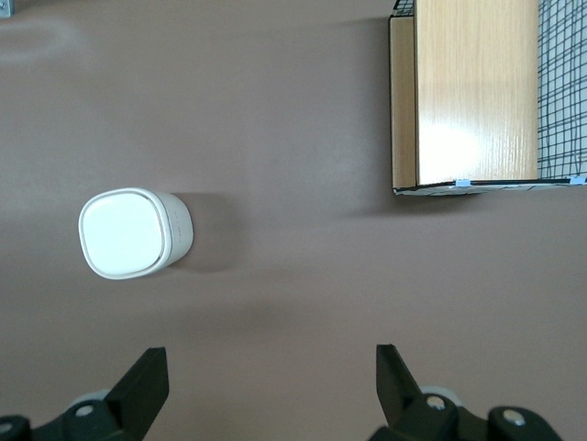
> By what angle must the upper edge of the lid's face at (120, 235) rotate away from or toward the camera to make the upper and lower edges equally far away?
turn it 6° away from the camera
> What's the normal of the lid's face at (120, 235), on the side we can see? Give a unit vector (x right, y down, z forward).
(-0.05, 0.05, -1.00)
